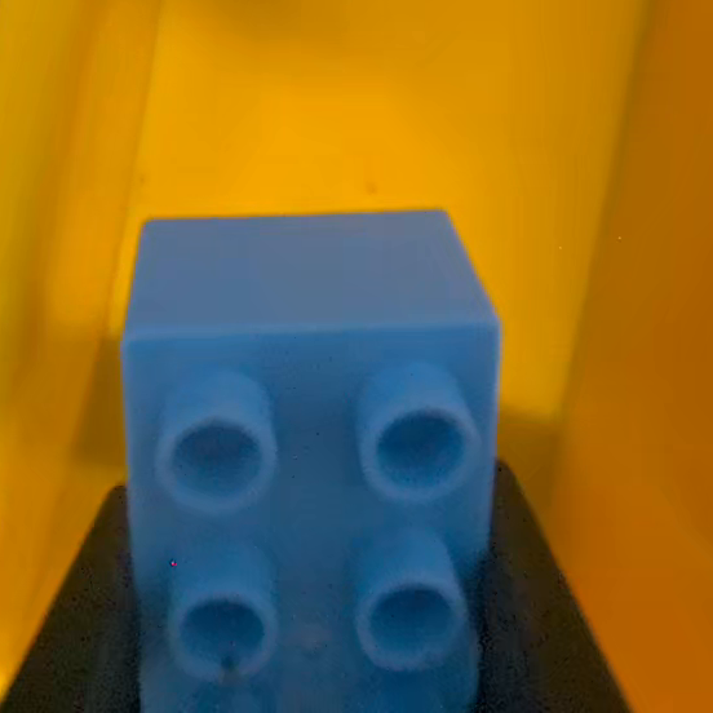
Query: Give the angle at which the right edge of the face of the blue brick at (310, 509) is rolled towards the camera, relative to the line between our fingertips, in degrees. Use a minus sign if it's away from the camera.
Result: -2
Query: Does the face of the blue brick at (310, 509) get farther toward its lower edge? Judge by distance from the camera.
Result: yes
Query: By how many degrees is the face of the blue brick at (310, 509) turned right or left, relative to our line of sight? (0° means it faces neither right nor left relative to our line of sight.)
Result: 5° right
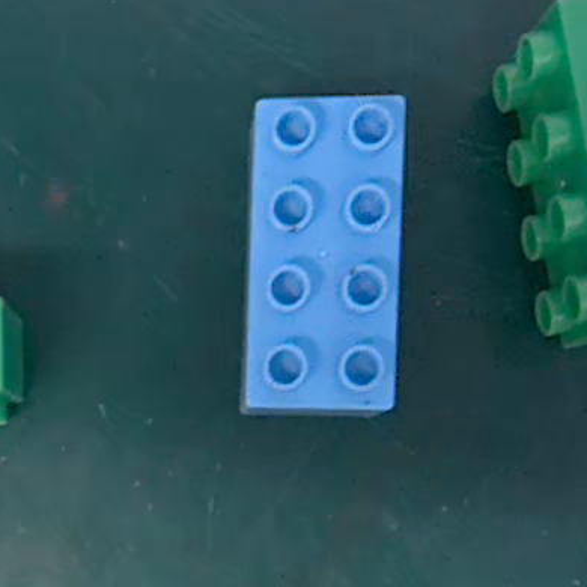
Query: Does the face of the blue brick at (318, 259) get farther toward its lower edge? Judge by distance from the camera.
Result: no
